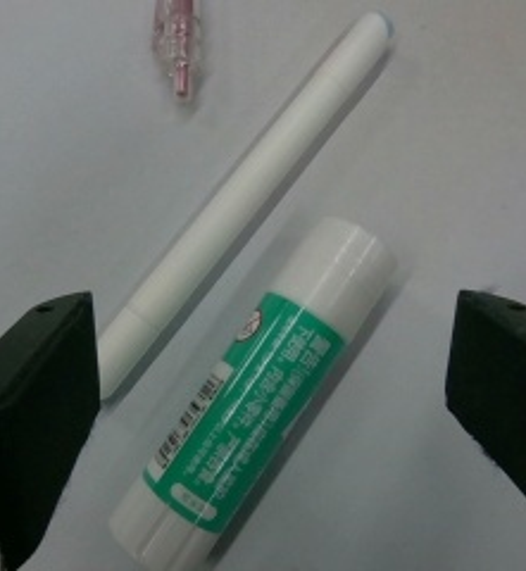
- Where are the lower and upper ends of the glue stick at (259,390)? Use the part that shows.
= (146,567) and (362,229)
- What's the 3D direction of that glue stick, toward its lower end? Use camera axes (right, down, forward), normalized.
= x=-0.54, y=0.82, z=-0.18
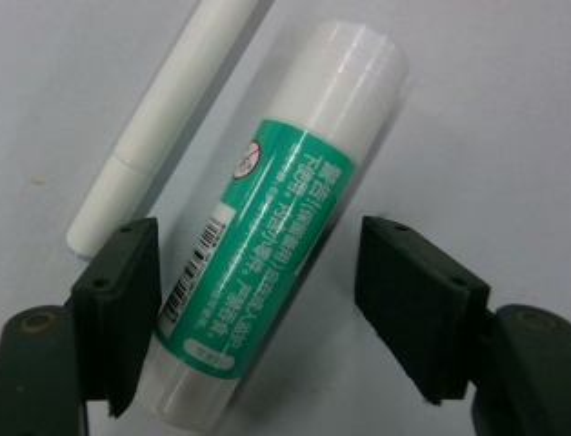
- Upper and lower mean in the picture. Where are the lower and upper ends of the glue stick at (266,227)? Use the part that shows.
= (167,421) and (367,28)
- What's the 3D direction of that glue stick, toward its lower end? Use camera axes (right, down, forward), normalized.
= x=-0.45, y=0.89, z=-0.01
